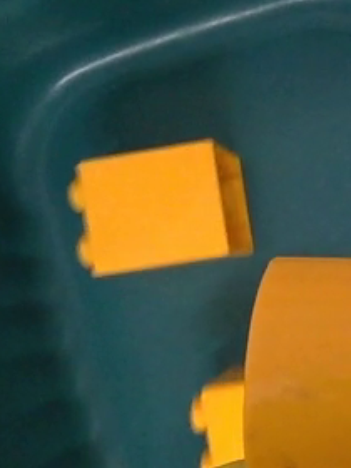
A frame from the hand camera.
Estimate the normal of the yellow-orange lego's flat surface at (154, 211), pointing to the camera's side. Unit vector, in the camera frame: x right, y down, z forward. x=-0.31, y=-0.03, z=-0.95
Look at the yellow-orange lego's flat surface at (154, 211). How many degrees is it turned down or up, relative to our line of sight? up by 4°
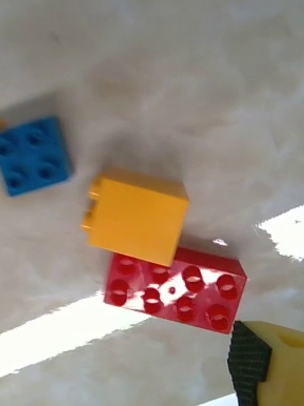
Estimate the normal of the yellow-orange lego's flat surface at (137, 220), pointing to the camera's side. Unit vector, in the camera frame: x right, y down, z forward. x=0.02, y=0.23, z=-0.97
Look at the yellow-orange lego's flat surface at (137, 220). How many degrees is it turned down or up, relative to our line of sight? down by 16°
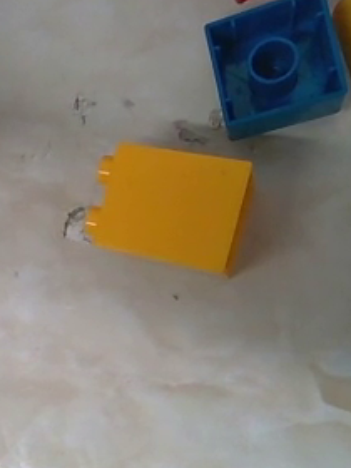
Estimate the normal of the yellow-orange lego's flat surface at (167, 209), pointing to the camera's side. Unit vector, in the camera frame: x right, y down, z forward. x=-0.13, y=-0.11, z=-0.99
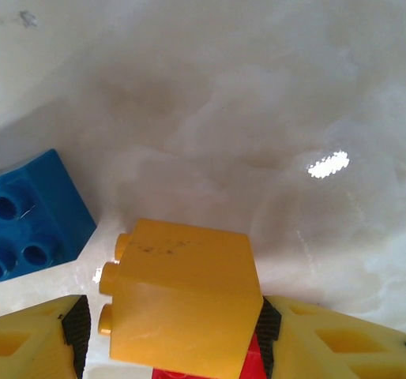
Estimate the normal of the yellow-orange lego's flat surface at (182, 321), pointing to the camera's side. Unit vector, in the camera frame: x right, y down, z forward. x=0.00, y=0.34, z=-0.94
